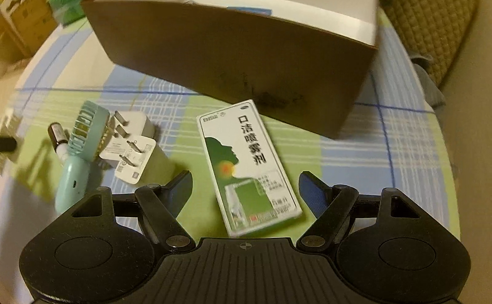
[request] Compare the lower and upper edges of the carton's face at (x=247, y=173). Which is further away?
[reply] upper
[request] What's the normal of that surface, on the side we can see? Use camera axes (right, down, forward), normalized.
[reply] [-0.09, -0.45, -0.89]
